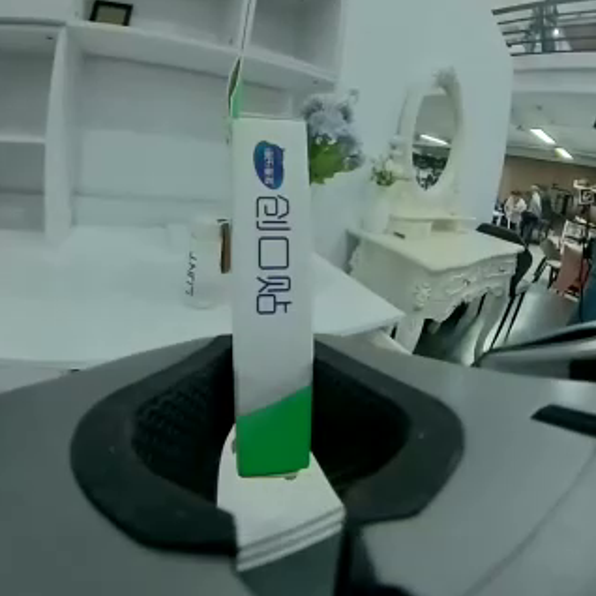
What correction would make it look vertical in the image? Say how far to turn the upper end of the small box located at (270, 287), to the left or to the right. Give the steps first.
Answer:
Ends: upper (267, 116); lower (271, 476)
Result: turn it right by 1 degree
